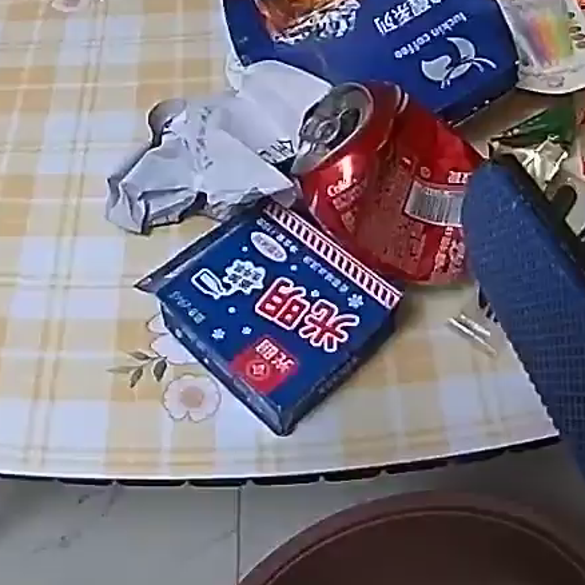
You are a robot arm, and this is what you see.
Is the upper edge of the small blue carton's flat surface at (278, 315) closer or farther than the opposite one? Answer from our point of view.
farther
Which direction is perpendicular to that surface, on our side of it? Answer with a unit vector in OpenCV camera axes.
[0.02, -0.46, -0.89]
